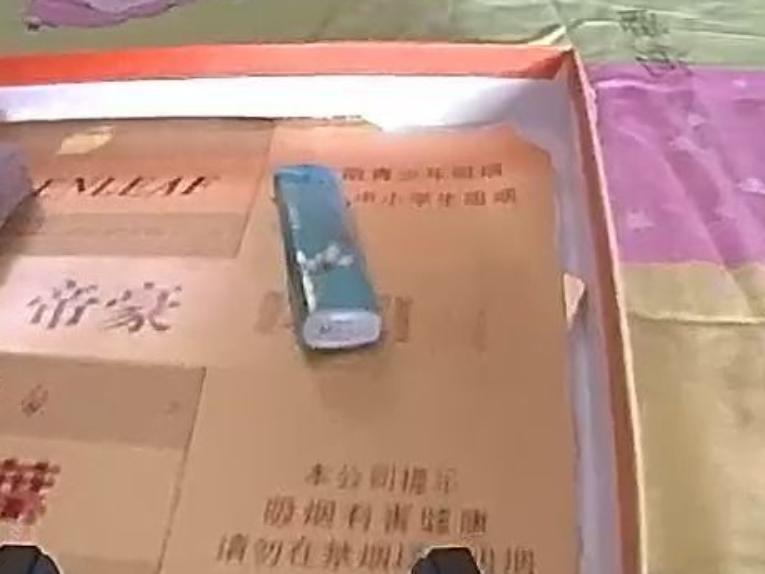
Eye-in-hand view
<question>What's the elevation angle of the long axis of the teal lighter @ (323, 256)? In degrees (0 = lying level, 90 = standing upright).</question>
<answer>3°</answer>
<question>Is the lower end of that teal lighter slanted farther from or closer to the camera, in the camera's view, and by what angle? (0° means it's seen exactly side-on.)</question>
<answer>53° closer</answer>
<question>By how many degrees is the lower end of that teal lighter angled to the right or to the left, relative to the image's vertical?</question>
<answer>13° right</answer>
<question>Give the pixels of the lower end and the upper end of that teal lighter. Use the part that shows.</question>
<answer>(345, 351) and (301, 162)</answer>
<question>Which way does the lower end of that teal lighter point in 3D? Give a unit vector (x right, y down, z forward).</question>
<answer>[0.18, 0.62, -0.76]</answer>
